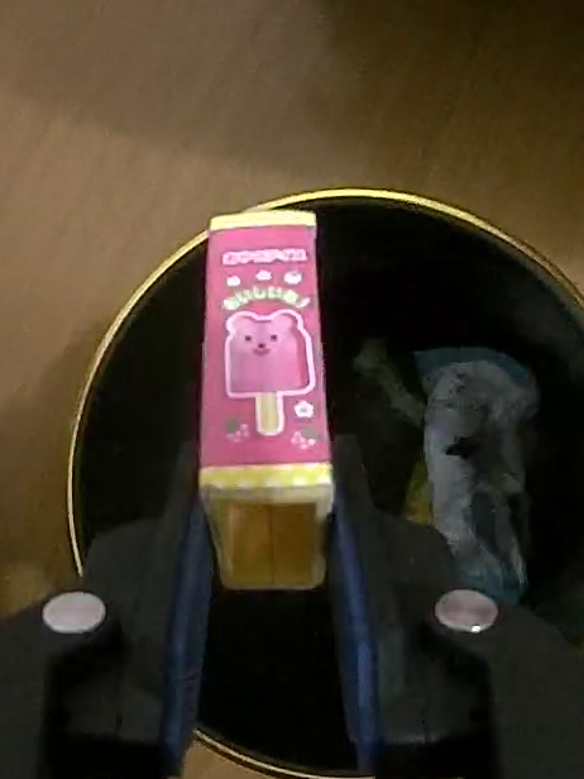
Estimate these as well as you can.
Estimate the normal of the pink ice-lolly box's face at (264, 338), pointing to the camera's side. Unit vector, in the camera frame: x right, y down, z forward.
(-0.04, -0.45, -0.89)

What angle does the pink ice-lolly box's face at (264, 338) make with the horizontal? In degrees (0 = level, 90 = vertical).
26°

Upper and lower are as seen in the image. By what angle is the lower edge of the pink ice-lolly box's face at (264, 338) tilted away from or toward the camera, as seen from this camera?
Toward by 30°

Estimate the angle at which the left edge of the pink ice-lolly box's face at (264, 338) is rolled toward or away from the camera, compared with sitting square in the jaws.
Away by 4°

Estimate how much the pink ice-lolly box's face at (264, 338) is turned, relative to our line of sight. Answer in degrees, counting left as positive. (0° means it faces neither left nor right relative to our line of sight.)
5

